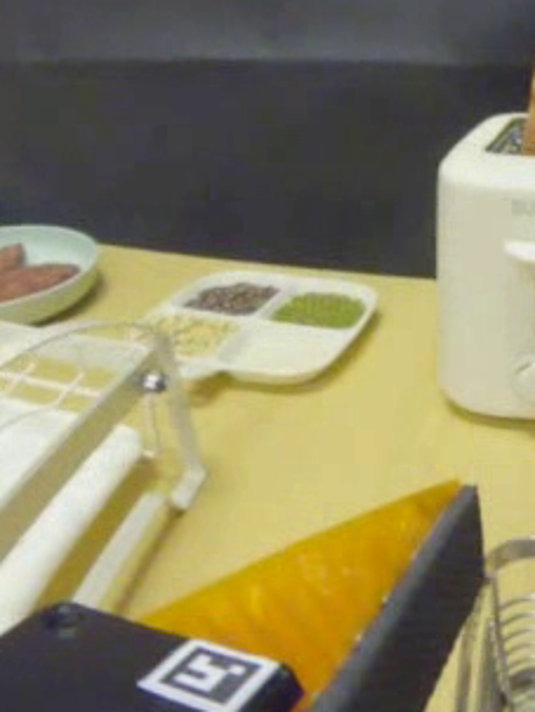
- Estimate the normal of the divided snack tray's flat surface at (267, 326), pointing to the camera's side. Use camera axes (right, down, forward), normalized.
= [-0.09, -0.88, -0.46]
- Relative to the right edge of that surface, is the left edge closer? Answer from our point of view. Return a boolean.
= false
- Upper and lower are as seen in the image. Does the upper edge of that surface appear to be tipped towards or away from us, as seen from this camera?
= away
